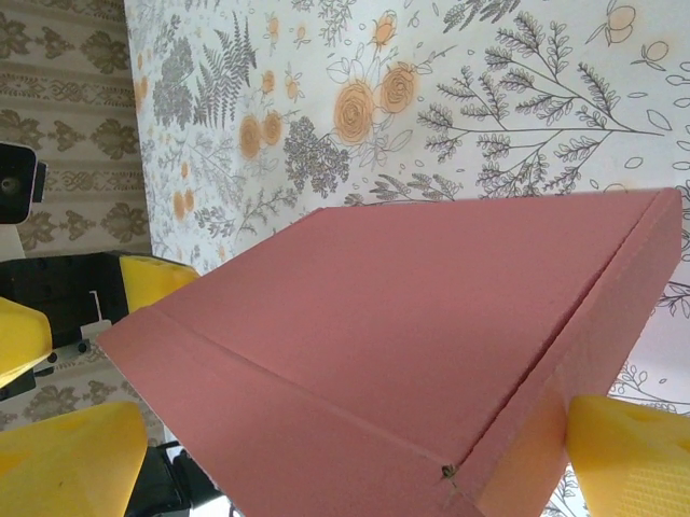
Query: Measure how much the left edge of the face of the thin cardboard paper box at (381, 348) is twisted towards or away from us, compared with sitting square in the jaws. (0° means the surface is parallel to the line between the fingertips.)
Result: 17 degrees away
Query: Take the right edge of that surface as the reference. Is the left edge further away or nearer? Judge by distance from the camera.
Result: Further away
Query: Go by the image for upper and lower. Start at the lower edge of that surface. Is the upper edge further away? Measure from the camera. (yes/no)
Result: Yes
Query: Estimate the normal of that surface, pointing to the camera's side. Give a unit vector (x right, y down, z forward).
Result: x=-0.31, y=-0.88, z=-0.35
